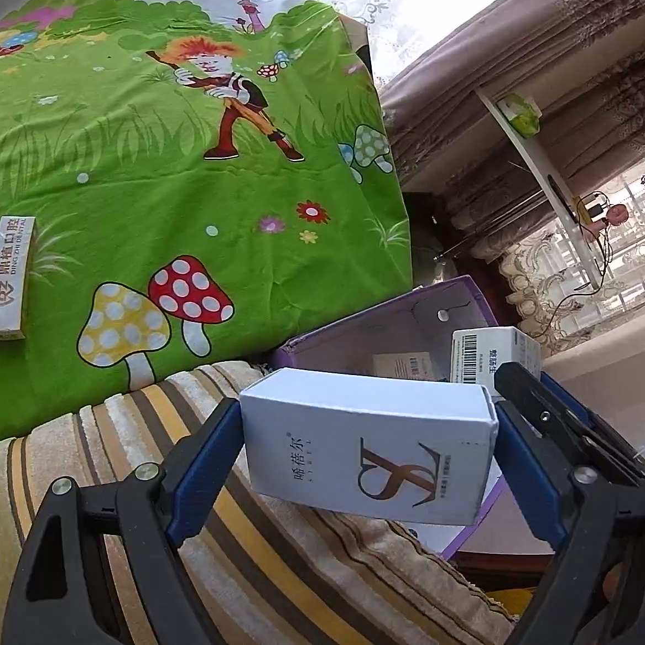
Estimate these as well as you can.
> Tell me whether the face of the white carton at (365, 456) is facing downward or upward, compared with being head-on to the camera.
Downward
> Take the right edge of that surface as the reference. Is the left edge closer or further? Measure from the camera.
Further
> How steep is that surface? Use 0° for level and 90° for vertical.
58°
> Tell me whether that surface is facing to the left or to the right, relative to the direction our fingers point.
To the left
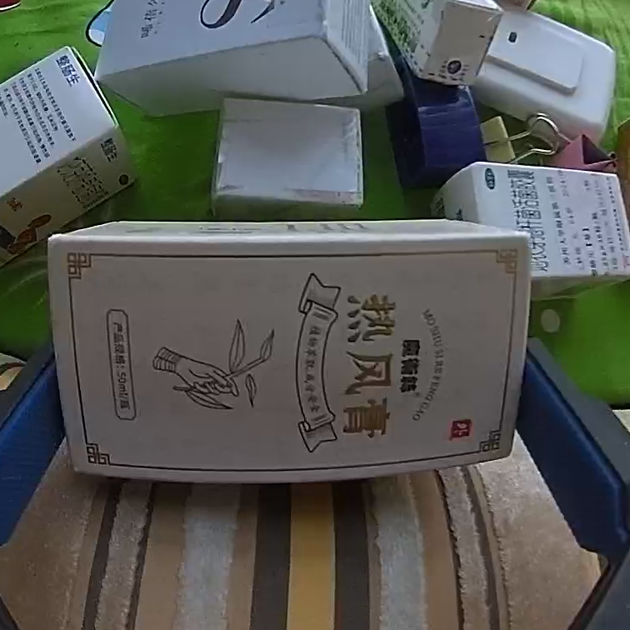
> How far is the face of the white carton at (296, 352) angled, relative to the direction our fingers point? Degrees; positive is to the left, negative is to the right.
-3
